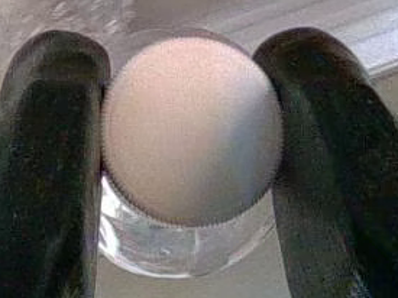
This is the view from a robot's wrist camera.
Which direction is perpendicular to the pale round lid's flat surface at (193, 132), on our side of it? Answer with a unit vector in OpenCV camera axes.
x=0.12, y=-0.12, z=-0.99
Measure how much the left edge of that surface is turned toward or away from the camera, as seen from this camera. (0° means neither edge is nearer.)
6 degrees toward
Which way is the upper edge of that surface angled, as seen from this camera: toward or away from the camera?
away
